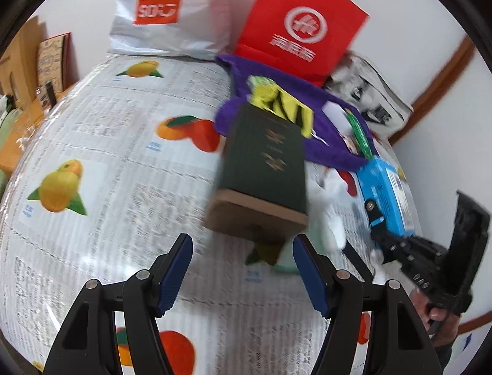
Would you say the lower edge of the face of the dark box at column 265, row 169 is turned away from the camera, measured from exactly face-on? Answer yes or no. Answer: No
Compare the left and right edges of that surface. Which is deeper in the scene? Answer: Right
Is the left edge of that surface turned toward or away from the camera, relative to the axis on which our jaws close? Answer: Toward
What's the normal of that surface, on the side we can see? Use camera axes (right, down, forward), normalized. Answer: [0.35, -0.46, -0.82]
